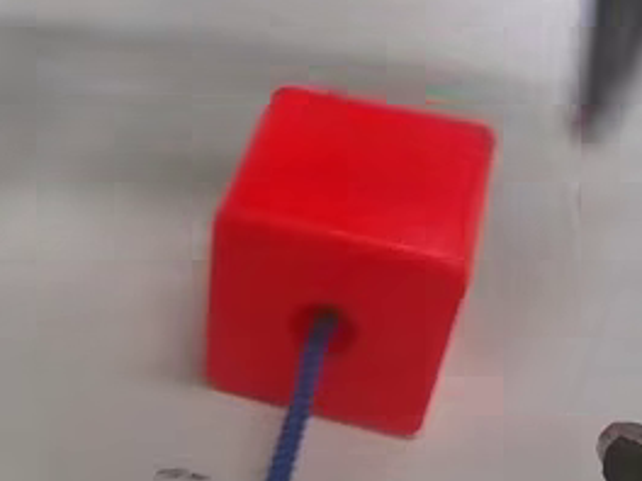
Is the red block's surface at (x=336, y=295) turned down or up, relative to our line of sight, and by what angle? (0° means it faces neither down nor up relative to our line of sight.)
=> 36 degrees down
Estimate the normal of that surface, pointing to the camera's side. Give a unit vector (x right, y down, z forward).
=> [-0.19, 0.53, -0.82]
